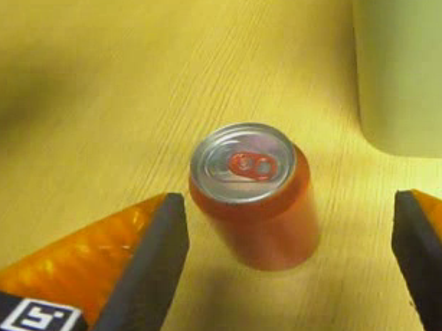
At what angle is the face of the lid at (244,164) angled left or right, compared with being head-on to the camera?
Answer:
15° left
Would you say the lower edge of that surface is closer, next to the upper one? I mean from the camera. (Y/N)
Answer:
Y
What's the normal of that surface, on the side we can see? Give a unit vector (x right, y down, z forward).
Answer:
x=-0.28, y=-0.38, z=-0.88
